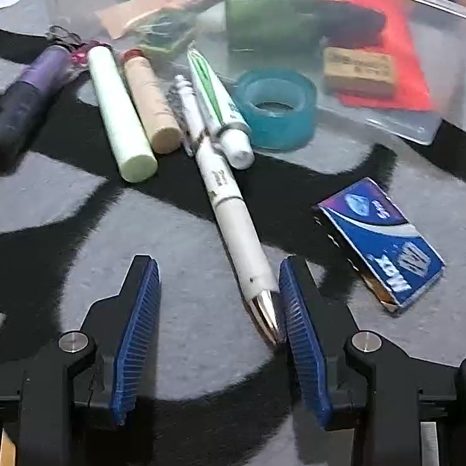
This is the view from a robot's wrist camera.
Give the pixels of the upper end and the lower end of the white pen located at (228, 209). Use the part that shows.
(176, 75) and (280, 343)

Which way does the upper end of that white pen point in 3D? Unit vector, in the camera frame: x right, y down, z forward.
x=-0.31, y=-0.82, z=0.47

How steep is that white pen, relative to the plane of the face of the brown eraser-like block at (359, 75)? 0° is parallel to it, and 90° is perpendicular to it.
43°.

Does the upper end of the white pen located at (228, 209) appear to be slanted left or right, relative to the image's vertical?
Left.

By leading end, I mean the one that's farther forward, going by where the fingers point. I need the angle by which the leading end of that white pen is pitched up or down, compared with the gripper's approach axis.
36° up.

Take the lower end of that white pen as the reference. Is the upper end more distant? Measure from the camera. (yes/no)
Yes.

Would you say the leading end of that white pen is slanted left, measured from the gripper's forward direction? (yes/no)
Yes.

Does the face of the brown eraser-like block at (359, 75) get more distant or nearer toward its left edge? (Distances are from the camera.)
More distant.

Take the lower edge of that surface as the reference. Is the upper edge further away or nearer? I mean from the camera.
Nearer.

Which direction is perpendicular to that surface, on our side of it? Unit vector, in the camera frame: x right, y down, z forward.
x=-0.47, y=0.76, z=-0.44

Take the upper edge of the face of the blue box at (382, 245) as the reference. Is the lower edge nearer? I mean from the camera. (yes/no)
Yes.

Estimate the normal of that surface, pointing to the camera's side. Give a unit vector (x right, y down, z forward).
x=0.03, y=-0.50, z=-0.87

